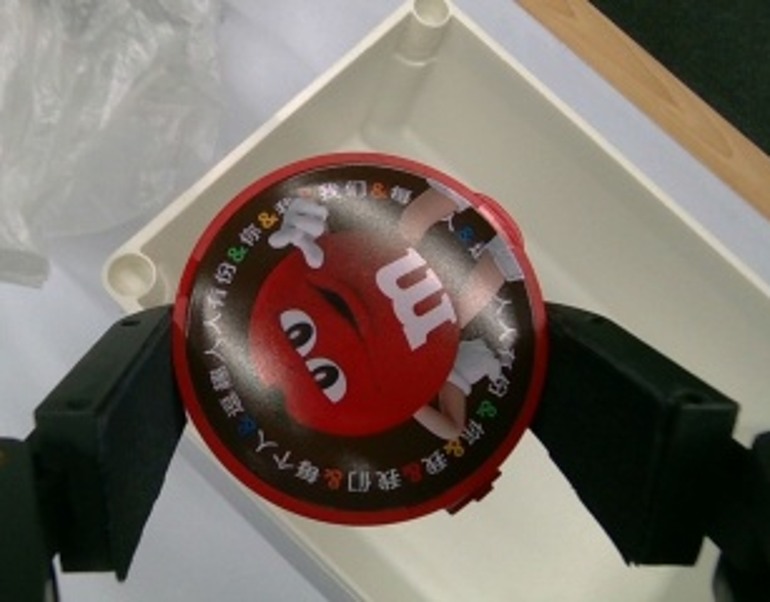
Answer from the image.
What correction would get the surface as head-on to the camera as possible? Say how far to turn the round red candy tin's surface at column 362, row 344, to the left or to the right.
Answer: Turn it 3° left.
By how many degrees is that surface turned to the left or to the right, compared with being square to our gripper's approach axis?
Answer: 3° left.
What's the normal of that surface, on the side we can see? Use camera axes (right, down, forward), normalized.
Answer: x=0.09, y=0.00, z=-1.00
